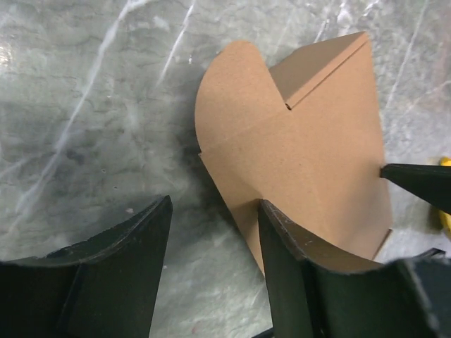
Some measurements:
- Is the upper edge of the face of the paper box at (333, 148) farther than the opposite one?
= Nope.
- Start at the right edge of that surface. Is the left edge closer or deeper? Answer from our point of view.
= Closer.
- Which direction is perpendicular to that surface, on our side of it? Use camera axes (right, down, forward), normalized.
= x=0.62, y=0.14, z=-0.77
